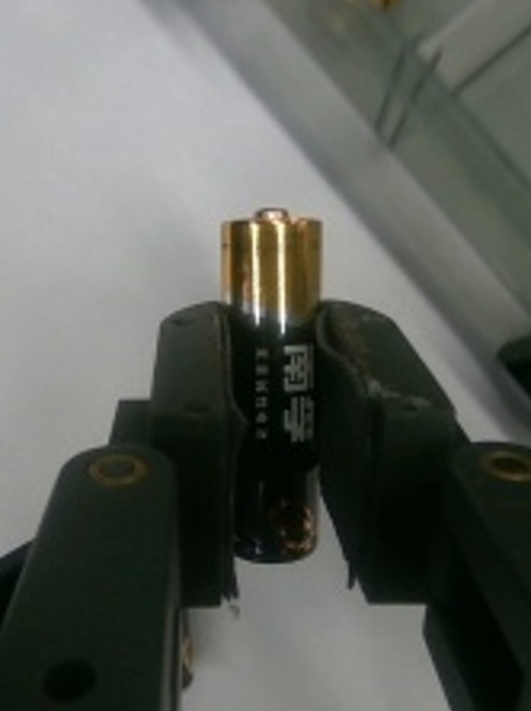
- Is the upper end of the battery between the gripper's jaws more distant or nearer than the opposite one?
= nearer
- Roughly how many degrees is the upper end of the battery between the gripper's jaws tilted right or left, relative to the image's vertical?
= left by 2 deg
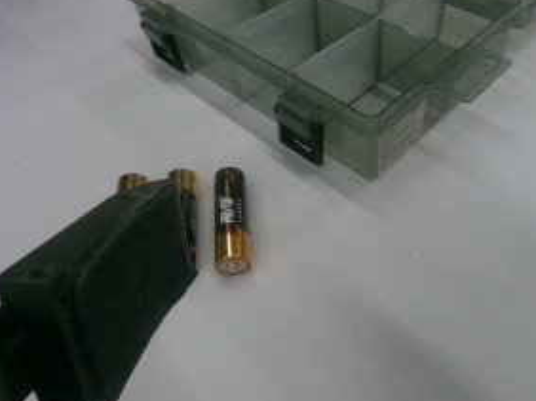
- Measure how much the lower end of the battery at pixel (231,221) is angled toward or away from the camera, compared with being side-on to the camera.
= toward the camera by 35 deg
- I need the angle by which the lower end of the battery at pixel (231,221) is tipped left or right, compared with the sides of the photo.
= right by 2 deg
